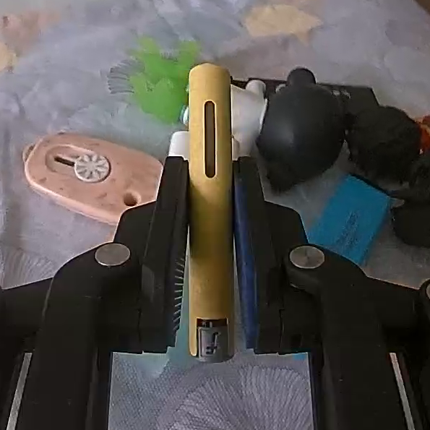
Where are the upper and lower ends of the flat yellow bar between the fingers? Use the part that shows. (212, 63) and (210, 362)
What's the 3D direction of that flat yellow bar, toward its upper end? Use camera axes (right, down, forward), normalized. [0.00, -1.00, -0.07]
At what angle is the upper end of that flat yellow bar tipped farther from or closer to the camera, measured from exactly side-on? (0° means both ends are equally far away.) Closer by 4°
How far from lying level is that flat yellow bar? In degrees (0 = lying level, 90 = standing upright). 35°
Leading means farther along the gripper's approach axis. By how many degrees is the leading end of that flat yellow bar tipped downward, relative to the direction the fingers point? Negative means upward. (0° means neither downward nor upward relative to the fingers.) -58
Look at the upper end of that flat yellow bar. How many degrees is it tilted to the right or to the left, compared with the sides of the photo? 0°
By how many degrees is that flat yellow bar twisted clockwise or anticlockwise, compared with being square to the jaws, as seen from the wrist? 0°
